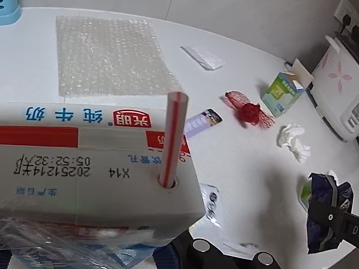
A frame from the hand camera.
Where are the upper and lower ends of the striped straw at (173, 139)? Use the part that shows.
(178, 91) and (166, 188)
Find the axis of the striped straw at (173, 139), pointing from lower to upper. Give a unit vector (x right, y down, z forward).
[0.12, -0.91, -0.40]
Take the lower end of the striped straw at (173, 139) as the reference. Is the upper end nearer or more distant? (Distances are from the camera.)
Nearer.
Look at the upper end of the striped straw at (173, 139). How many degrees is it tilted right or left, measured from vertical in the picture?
7 degrees right.
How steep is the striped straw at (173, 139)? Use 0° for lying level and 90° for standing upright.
59 degrees.
